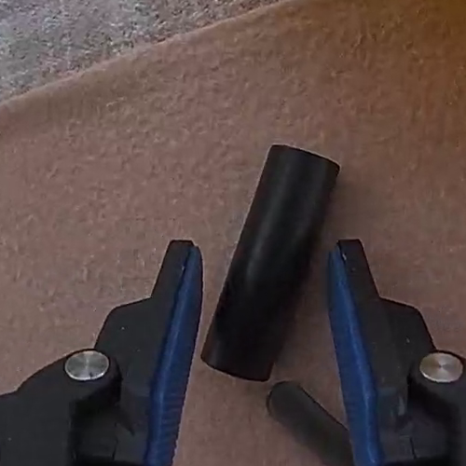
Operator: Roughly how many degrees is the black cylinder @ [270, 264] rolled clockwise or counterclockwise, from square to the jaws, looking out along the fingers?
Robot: clockwise by 20°
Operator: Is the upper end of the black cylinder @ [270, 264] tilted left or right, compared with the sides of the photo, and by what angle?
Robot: right by 18°
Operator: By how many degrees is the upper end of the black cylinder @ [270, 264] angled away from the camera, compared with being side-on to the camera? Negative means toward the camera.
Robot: -5
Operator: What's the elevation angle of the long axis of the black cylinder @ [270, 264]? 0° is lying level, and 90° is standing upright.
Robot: 3°
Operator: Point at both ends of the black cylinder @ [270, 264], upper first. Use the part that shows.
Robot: [307, 151] and [232, 376]
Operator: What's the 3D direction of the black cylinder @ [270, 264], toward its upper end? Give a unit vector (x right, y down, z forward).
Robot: [0.31, -0.95, -0.05]
